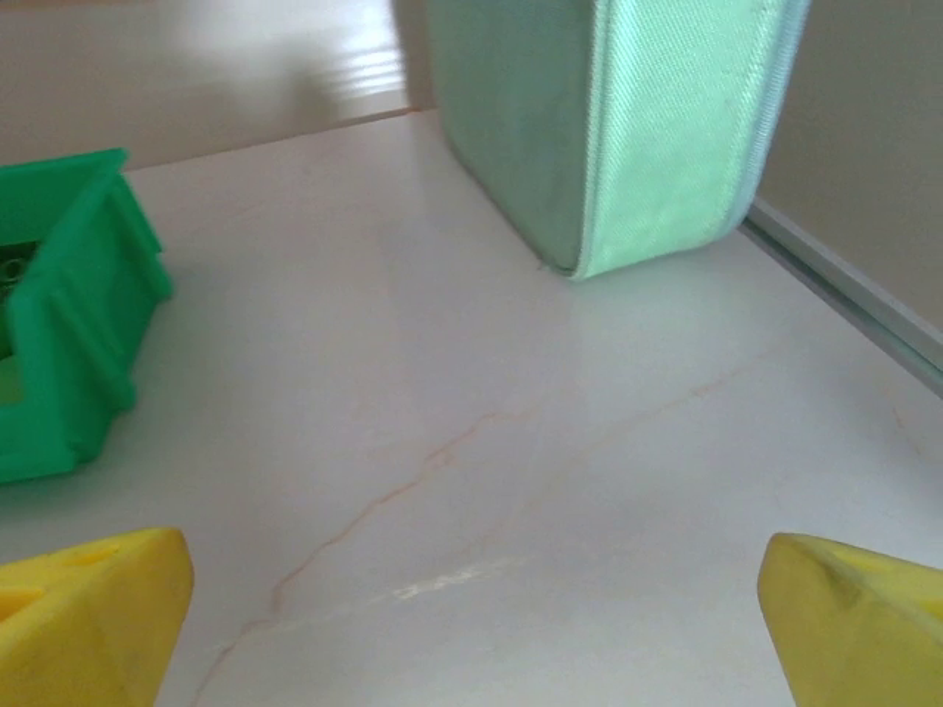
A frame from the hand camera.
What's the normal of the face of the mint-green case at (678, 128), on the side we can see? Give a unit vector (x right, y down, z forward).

[0.35, 0.64, -0.69]

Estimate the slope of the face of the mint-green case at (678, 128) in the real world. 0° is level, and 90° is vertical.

89 deg

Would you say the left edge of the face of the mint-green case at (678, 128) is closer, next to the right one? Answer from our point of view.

yep

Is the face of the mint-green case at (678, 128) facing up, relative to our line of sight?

nope

